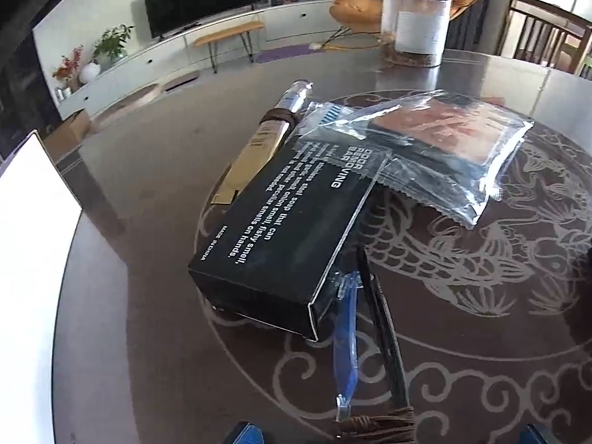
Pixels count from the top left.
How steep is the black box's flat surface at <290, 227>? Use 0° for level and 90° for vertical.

1 degree

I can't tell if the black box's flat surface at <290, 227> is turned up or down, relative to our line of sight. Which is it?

up

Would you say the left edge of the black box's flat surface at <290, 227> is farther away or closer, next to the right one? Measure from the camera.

farther away

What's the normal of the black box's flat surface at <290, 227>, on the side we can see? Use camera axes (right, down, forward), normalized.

(-0.17, -0.68, -0.71)

